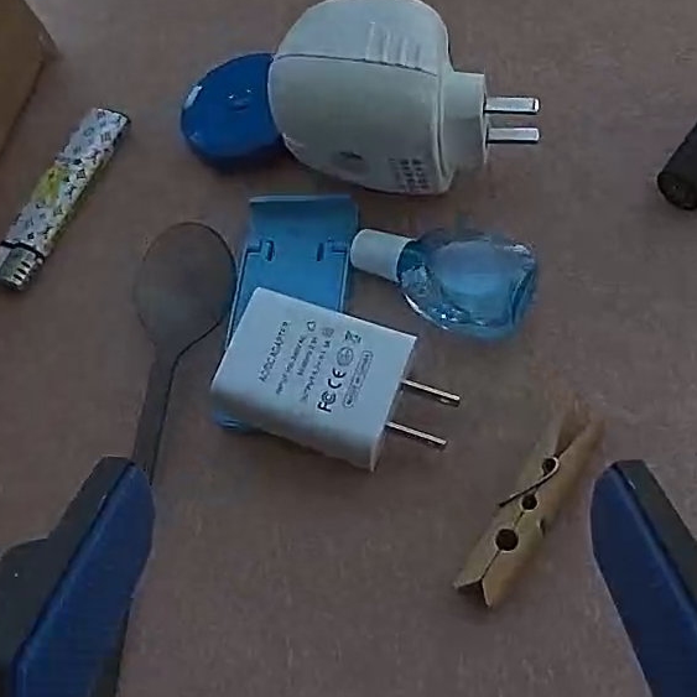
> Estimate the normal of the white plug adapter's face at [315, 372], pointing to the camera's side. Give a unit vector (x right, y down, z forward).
[-0.04, -0.36, -0.93]
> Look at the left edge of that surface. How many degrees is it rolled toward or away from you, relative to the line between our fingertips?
1 degree away.
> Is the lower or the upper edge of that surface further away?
Upper.
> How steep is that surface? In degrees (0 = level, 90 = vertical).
12 degrees.
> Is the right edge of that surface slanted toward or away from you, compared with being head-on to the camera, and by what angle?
5 degrees toward.
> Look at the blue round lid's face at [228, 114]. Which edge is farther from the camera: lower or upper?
Upper.
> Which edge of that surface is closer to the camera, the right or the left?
Right.
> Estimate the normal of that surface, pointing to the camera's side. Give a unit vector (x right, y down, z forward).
[-0.25, -0.37, -0.89]
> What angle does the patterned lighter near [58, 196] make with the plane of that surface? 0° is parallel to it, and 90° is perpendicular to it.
1 degree.
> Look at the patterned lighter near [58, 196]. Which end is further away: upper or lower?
Upper.
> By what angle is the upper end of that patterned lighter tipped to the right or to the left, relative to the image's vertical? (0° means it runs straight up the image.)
32 degrees right.
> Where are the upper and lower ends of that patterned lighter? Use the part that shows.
[115, 108] and [3, 286]
